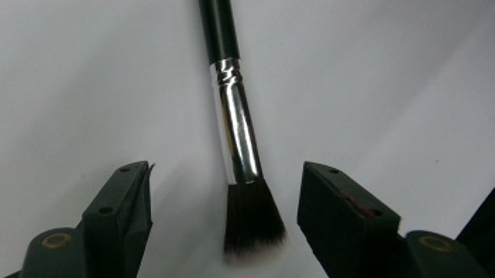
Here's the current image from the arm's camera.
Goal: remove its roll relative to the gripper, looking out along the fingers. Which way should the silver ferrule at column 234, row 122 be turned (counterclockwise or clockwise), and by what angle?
turn it clockwise by 11 degrees
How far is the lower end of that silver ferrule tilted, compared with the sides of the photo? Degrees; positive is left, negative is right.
-11
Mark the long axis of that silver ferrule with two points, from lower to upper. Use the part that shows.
column 245, row 182 and column 223, row 60
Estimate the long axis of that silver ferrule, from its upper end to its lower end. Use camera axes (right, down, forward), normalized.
[0.19, 0.98, 0.01]
